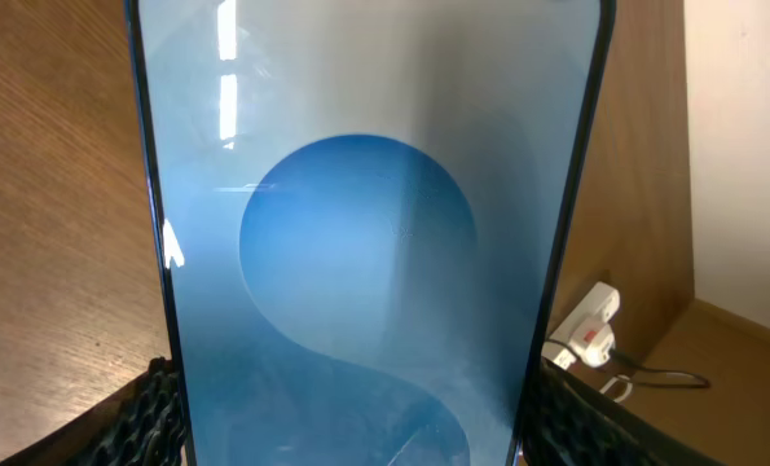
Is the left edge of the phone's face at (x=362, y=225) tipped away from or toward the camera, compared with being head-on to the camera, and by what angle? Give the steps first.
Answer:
Normal (right, down, forward): (0.07, 0.26, -0.96)
Result: Toward the camera by 1°
